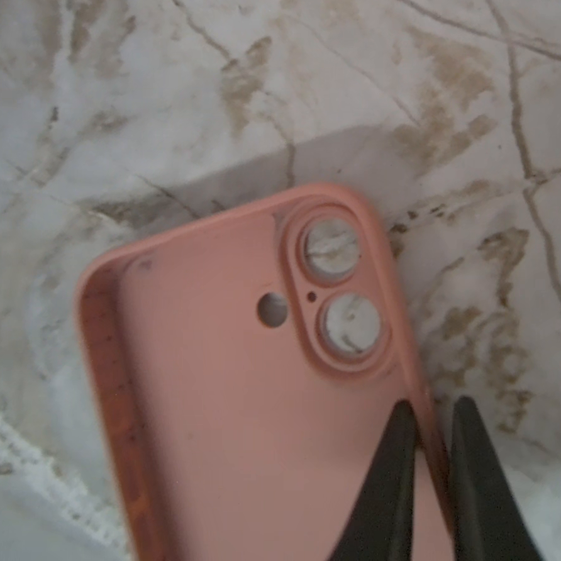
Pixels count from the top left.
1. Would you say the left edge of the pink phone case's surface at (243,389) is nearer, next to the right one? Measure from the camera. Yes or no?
No
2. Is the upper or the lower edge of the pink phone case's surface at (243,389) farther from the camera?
Lower
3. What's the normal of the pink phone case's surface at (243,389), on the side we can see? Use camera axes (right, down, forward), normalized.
x=-0.44, y=0.19, z=-0.88
